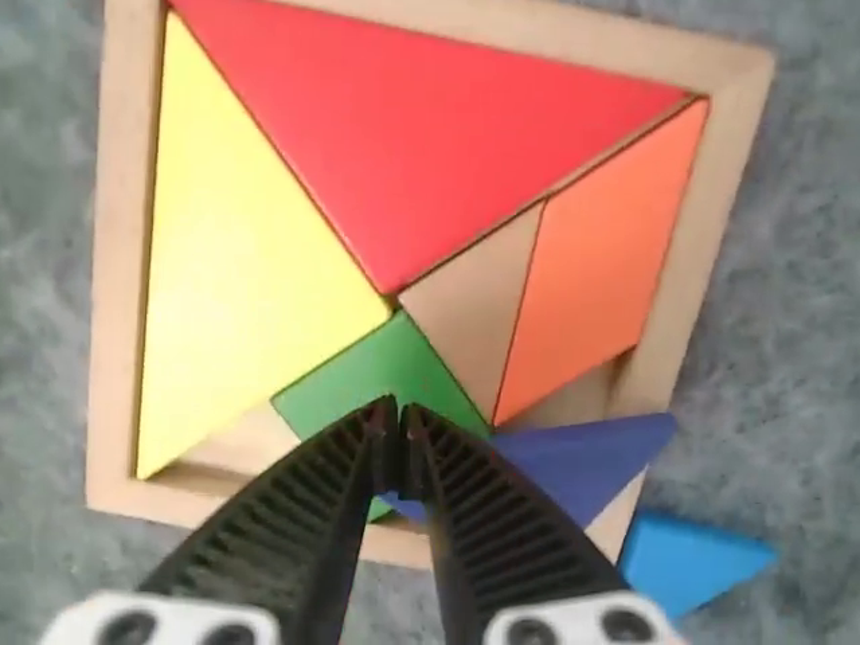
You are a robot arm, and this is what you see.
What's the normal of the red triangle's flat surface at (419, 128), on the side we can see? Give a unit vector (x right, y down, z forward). x=-0.01, y=0.26, z=-0.97
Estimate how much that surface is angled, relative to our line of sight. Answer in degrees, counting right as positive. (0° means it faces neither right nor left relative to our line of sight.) -2
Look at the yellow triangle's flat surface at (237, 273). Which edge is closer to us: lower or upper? the upper edge
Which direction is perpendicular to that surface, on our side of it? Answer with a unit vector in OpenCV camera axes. x=-0.04, y=0.28, z=-0.96
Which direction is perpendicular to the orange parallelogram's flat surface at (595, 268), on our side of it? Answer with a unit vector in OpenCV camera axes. x=-0.02, y=0.27, z=-0.96
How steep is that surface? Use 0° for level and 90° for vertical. 1°
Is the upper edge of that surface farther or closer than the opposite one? closer
